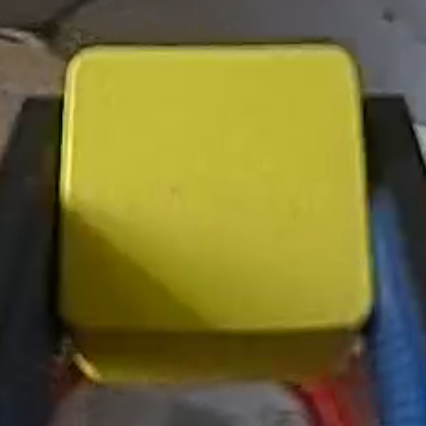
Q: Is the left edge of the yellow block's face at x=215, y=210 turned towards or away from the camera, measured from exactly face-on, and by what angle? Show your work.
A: Normal (right, down, forward): [0.01, -0.30, -0.95]
Result: 1 degree towards the camera
